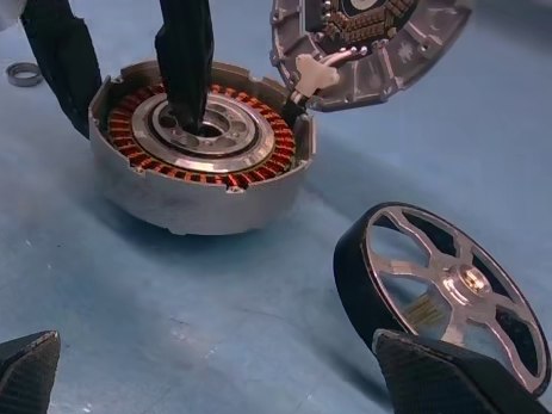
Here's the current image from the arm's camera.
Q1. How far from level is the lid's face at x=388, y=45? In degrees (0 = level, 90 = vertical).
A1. 81°

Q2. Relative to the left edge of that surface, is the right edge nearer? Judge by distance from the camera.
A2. yes

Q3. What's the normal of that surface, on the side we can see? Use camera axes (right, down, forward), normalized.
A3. (-0.48, 0.29, -0.83)

